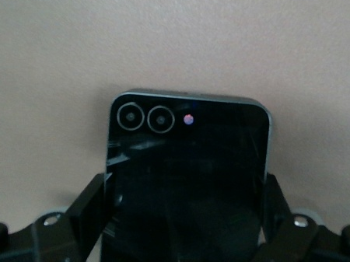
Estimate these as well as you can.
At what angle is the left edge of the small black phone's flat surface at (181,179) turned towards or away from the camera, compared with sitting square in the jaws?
towards by 1°
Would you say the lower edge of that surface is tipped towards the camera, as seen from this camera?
no
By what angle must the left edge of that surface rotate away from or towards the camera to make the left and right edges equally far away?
turn it towards the camera by 3°
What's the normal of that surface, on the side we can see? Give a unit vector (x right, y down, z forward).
[-0.07, 0.23, -0.97]
